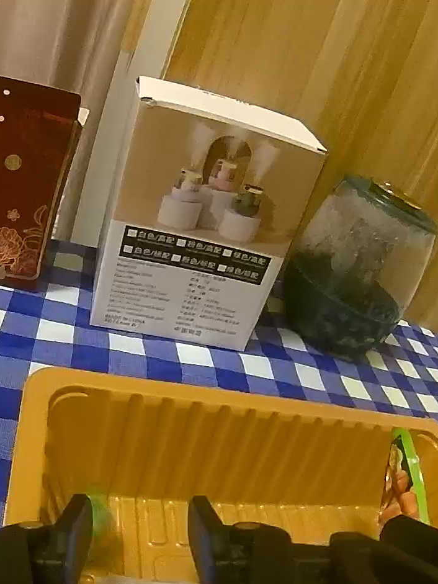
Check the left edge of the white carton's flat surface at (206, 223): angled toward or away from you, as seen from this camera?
toward me
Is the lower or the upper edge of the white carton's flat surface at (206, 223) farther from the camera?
the lower edge
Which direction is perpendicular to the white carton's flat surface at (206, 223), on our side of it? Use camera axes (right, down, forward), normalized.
(0.16, 0.52, -0.84)
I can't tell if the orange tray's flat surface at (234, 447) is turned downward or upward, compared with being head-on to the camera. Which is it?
downward
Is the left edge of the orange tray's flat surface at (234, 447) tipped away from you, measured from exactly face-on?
no
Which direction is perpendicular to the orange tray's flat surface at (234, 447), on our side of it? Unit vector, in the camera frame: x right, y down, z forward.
(0.27, 0.29, -0.92)
